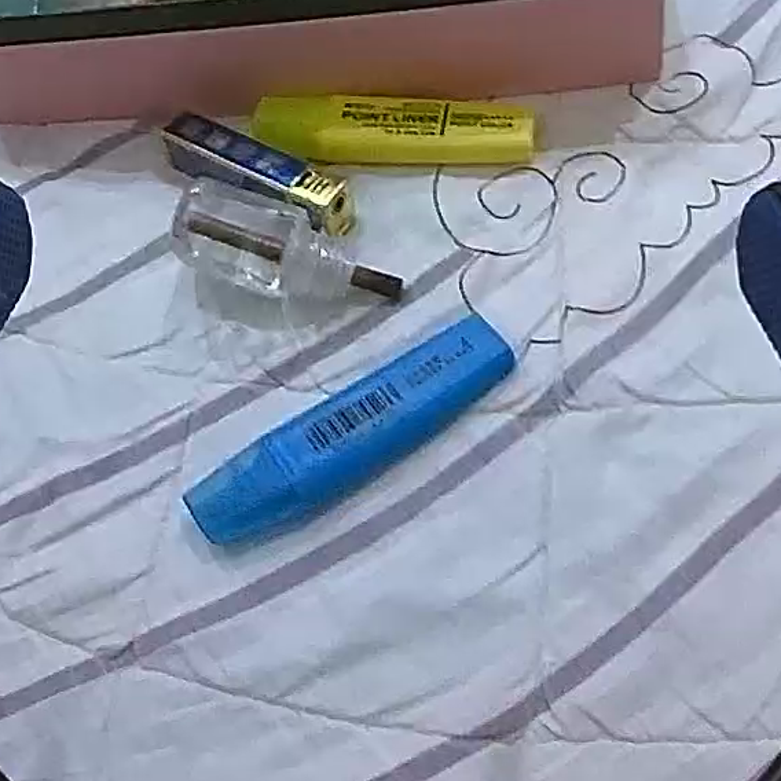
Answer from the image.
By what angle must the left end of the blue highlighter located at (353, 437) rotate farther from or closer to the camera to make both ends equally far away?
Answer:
Turn it farther from the camera by 5 deg.
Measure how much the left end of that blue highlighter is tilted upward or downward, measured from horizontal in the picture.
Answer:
Downward by 34 deg.
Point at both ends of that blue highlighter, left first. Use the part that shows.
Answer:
(200, 531) and (500, 332)
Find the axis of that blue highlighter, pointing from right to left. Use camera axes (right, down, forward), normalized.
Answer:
(-0.80, 0.58, -0.14)
